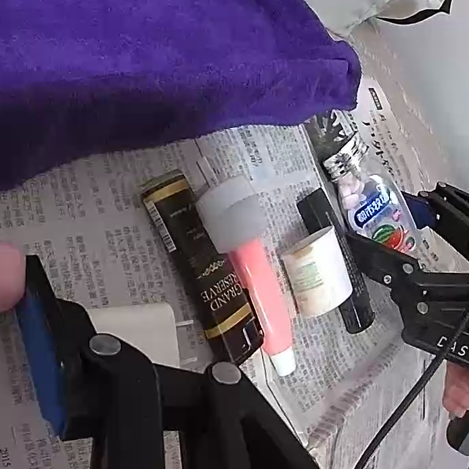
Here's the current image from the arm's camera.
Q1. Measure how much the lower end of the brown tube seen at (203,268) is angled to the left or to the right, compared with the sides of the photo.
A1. 27 deg right

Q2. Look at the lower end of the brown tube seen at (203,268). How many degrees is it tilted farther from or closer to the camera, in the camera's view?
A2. 6 deg farther

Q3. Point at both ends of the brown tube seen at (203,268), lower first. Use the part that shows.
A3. (246,359) and (153,180)

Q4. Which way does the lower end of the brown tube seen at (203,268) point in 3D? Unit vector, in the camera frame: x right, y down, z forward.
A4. [0.52, 0.85, 0.08]

